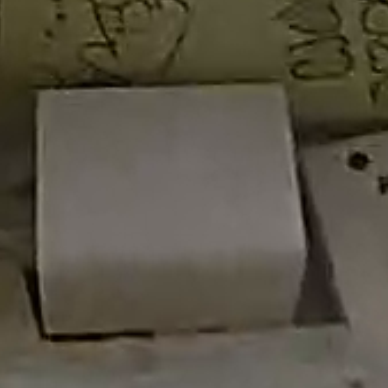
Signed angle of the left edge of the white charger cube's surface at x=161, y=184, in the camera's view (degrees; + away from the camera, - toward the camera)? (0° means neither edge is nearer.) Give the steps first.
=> Normal (right, down, forward): x=0.08, y=-0.53, z=-0.84
Result: -4
